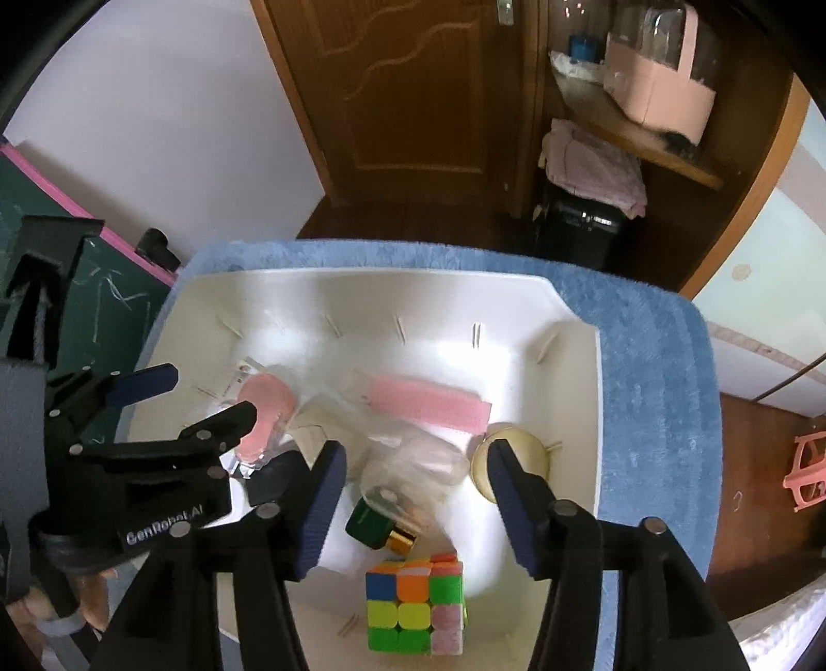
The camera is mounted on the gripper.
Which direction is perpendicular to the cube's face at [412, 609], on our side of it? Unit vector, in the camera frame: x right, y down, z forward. (-0.14, -0.48, -0.87)
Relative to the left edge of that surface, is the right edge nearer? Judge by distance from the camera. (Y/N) Y
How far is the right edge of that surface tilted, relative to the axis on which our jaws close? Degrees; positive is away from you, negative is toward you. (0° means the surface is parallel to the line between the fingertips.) -8
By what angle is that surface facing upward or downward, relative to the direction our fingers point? Upward by 38°
